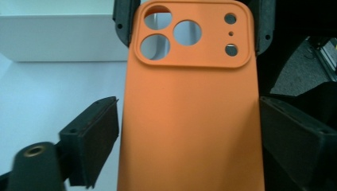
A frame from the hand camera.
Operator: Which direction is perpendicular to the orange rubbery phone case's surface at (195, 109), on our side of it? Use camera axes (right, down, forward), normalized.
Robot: [-0.02, -0.11, -0.99]
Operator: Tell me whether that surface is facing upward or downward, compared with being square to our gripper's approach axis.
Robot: Upward.
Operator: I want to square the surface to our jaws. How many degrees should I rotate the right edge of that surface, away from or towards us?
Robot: Turn it away from us by 1 degree.
